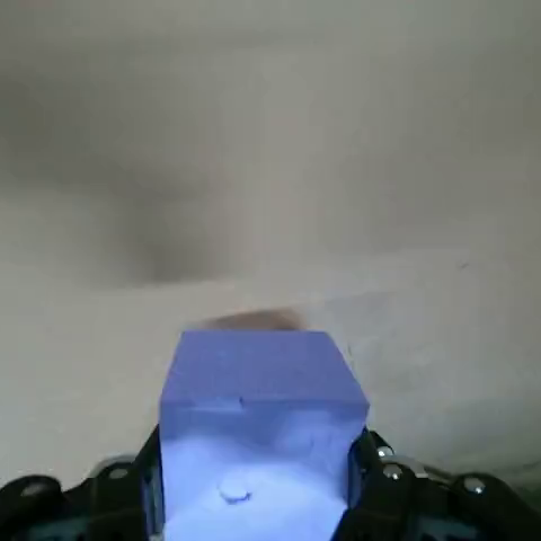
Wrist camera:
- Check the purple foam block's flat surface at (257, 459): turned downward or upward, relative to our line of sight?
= downward
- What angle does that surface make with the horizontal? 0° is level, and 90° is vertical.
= 5 deg
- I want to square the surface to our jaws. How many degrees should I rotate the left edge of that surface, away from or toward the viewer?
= turn it 7 deg away from the viewer
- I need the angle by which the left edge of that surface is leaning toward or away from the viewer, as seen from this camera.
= 3 deg toward the viewer
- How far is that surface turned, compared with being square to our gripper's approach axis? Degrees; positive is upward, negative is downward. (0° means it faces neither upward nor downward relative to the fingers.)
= -4
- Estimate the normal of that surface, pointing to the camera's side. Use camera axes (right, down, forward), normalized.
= x=0.07, y=0.18, z=-0.98
